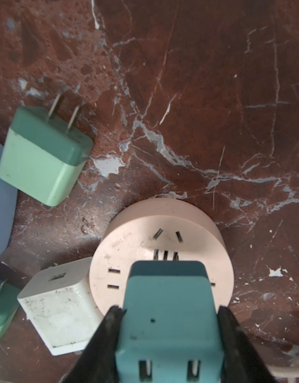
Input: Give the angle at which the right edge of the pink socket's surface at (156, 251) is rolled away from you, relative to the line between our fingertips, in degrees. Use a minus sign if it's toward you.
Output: -2
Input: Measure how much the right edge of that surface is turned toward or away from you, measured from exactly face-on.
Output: toward by 4°
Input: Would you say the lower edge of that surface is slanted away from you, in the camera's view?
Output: yes
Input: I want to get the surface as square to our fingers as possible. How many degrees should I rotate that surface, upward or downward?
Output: turn it down by 8°
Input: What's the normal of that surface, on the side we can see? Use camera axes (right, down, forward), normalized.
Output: (-0.10, 0.31, -0.95)
